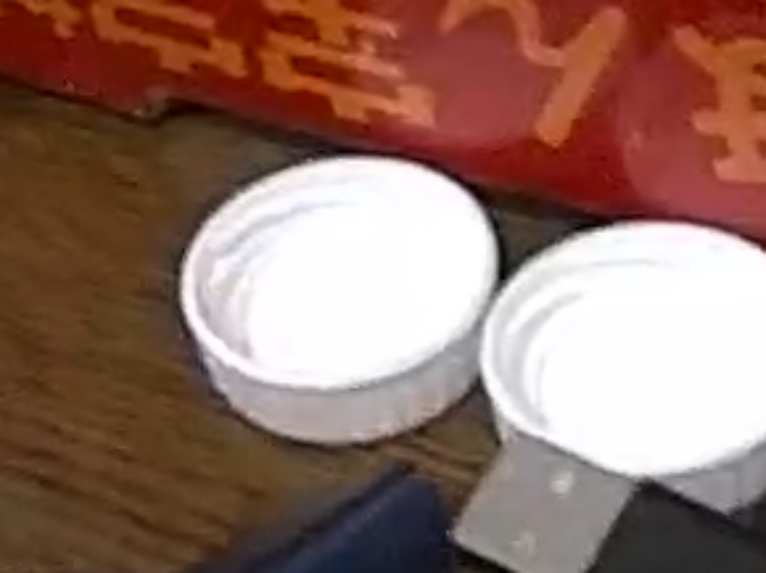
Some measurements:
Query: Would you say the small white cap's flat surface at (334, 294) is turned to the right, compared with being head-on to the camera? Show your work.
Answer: Normal (right, down, forward): x=-0.23, y=-0.60, z=-0.76
Result: No.
